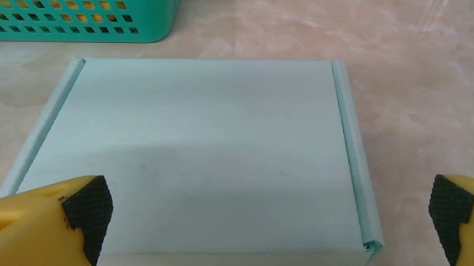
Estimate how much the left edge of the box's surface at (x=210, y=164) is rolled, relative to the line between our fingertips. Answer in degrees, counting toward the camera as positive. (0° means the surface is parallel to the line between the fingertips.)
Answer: 1
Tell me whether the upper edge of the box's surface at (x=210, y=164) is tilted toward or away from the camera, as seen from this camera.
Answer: Away from the camera.
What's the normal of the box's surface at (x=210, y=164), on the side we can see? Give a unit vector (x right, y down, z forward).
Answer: (-0.07, -0.53, -0.84)
